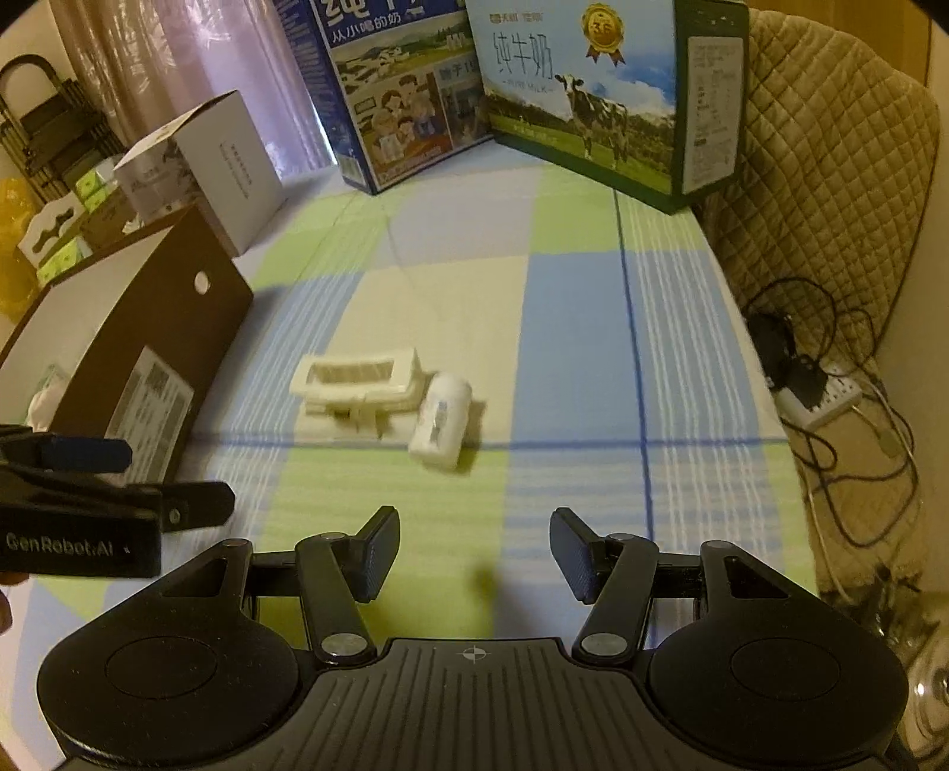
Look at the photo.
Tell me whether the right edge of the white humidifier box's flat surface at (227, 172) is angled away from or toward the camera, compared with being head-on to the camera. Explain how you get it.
Normal (right, down, forward): [0.97, 0.03, -0.24]
Result: away
